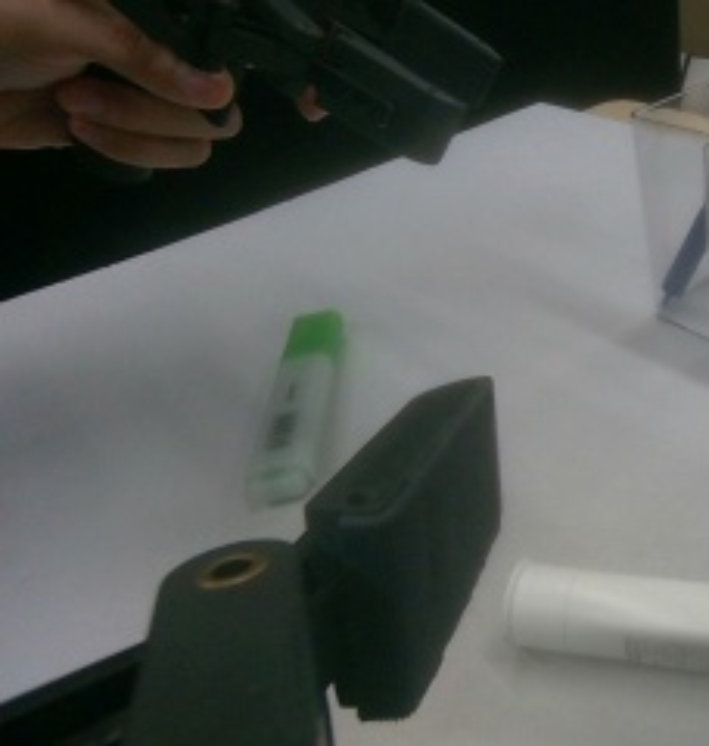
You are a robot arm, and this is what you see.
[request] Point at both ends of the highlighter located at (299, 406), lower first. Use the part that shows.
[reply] (274, 507) and (323, 308)
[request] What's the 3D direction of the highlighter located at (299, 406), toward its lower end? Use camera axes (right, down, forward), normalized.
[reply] [-0.09, 0.59, -0.80]
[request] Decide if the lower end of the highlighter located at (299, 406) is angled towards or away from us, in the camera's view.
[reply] towards
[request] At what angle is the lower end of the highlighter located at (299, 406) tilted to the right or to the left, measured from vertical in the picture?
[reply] 14° left
